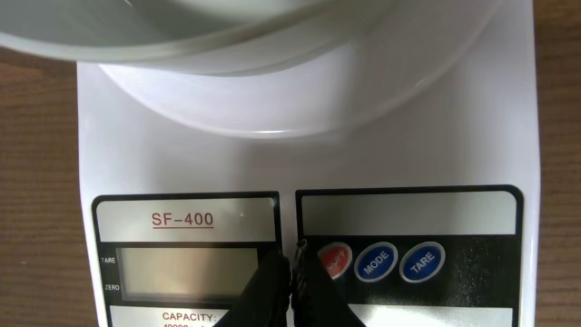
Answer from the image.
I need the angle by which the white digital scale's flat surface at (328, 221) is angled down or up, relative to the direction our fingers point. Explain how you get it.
Normal (right, down, forward): (-0.13, 0.09, -0.99)
Fingers: (0.01, -0.44, 0.90)
Result: 21° up.
